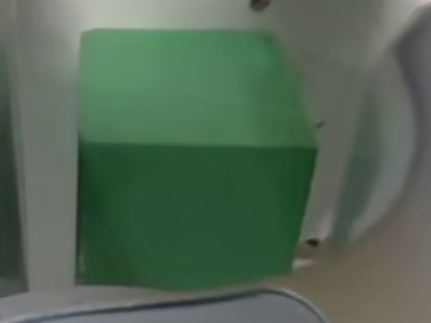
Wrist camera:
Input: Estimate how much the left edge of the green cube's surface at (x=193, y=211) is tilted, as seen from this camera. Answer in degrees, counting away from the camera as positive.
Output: -8
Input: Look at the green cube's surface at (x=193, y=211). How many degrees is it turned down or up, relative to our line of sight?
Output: 36 deg down
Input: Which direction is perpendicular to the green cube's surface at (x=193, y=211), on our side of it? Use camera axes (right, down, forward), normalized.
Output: [0.14, 0.53, -0.84]
